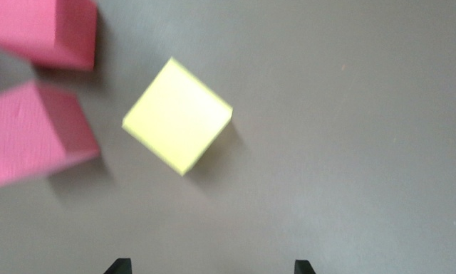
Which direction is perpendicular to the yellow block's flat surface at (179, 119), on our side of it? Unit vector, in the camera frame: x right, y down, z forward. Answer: [0.02, -0.02, -1.00]
